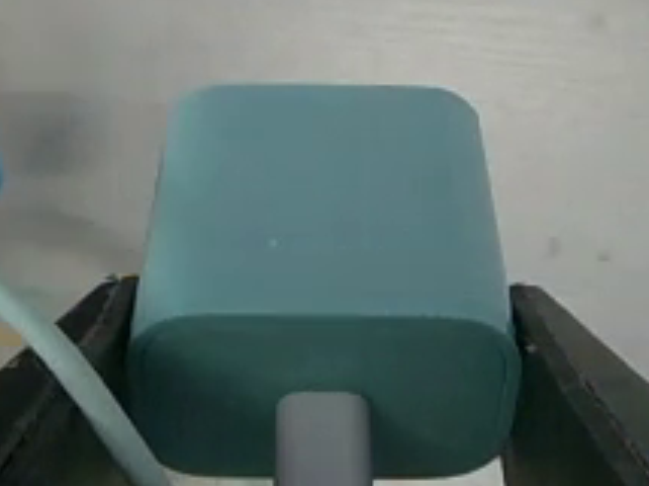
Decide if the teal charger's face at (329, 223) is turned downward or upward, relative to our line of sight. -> upward
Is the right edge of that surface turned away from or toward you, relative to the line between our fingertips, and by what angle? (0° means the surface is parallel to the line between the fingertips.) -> 0 degrees
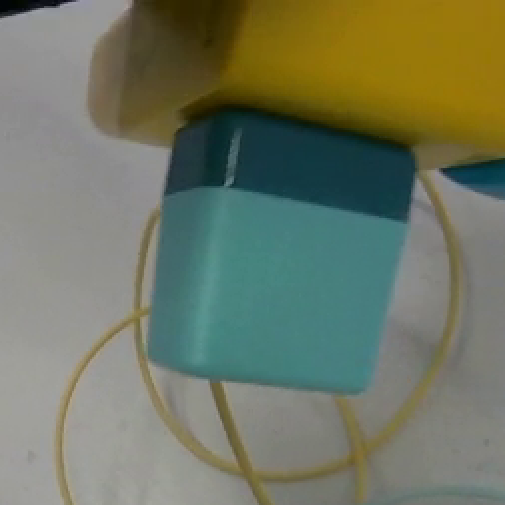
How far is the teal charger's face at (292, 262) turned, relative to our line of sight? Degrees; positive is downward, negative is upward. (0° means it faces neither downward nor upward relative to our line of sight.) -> 3
